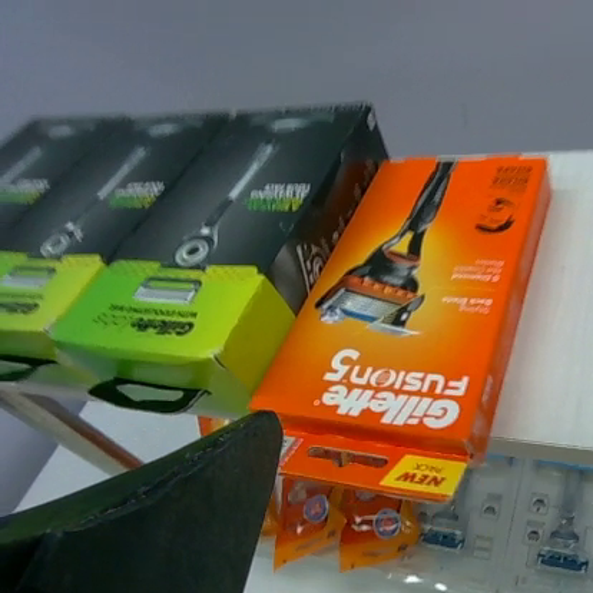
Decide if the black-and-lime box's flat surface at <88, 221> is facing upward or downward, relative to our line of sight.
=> upward
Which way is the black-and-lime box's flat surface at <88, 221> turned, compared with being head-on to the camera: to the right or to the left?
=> to the left
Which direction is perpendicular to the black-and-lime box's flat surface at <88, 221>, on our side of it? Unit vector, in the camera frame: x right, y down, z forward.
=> (-0.41, -0.66, -0.62)
